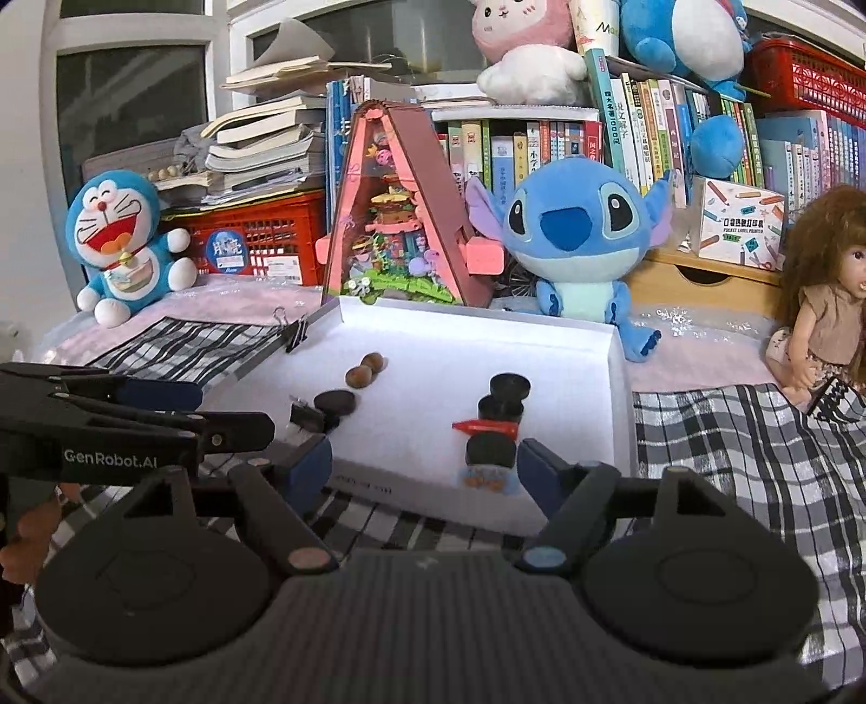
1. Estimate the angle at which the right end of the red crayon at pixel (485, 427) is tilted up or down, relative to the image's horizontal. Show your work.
Ends: right (518, 427); left (452, 426)
Result: 1 degree down
